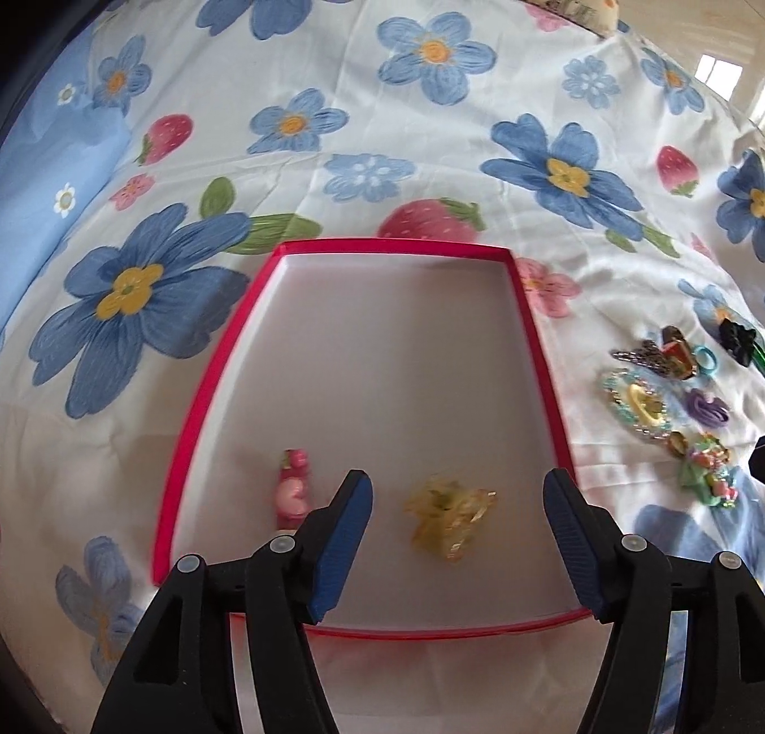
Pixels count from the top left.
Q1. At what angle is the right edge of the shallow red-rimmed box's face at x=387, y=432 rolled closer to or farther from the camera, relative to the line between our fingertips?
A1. 7 degrees farther

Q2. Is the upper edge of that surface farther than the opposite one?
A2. yes

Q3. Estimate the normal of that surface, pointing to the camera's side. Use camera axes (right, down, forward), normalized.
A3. (-0.03, -0.64, -0.77)

